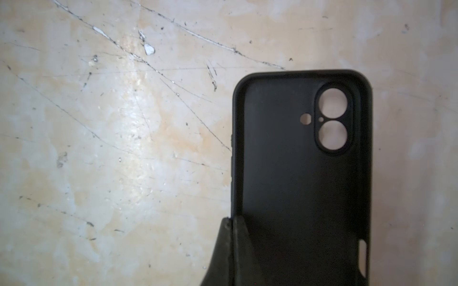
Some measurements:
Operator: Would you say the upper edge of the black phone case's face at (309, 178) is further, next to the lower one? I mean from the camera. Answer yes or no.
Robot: no
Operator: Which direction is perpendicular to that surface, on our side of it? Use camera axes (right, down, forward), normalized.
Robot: [0.00, 0.10, -1.00]
